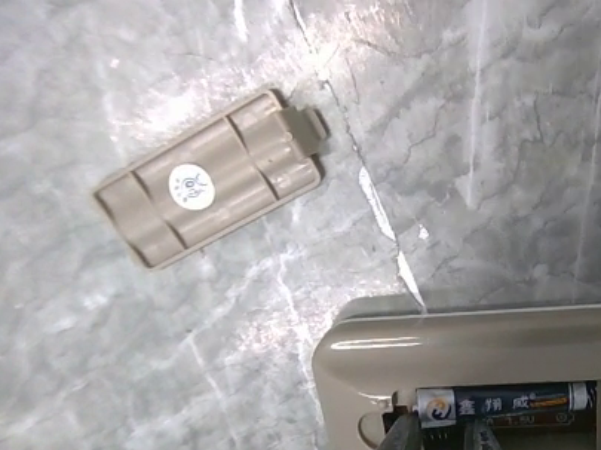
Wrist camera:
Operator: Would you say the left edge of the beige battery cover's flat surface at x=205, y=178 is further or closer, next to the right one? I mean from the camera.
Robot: Further.
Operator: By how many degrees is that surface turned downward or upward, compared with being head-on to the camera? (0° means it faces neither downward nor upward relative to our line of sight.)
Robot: 11° down.
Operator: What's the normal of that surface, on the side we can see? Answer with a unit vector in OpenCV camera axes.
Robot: [-0.31, 0.23, -0.92]
